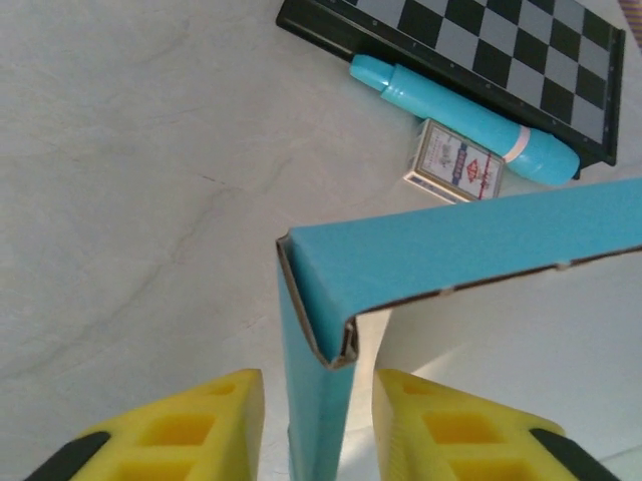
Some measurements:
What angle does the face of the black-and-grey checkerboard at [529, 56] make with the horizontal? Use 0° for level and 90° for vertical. 0°
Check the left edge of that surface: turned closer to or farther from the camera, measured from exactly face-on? Closer
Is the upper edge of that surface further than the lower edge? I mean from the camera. Yes
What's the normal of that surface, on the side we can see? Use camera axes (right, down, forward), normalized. x=0.32, y=-0.21, z=-0.92
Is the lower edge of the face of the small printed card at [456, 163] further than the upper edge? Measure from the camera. No
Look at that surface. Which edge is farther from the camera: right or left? Right
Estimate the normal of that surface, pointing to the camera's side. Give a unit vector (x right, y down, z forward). x=0.31, y=-0.22, z=-0.93
